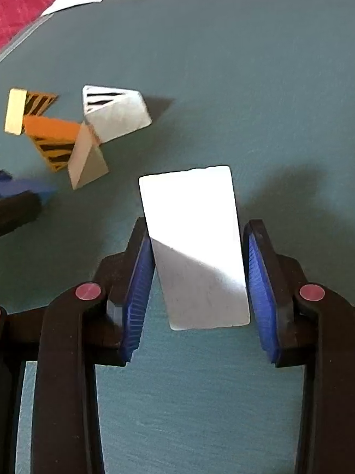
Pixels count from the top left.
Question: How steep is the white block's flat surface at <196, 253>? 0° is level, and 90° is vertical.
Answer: 51°.

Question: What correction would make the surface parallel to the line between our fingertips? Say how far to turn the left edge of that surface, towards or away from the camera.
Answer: Turn it 5° towards the camera.

